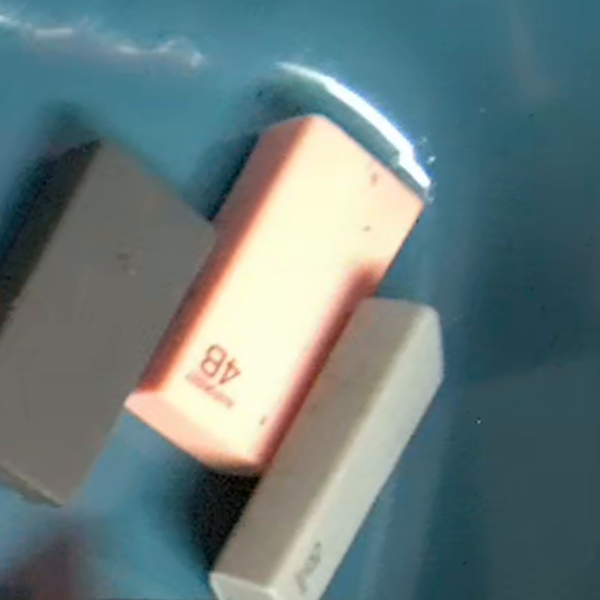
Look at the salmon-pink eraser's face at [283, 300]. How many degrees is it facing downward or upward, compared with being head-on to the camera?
upward by 4°
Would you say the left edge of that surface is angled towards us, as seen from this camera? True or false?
true
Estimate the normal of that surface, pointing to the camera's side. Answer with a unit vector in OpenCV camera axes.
x=0.71, y=-0.05, z=-0.70
